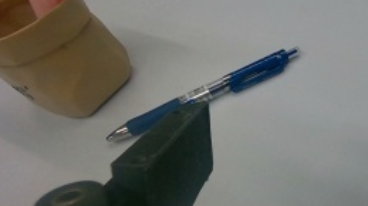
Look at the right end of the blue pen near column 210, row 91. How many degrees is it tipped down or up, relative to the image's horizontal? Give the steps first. Ends: right column 300, row 54; left column 105, row 135
Result: Up by 23 deg.
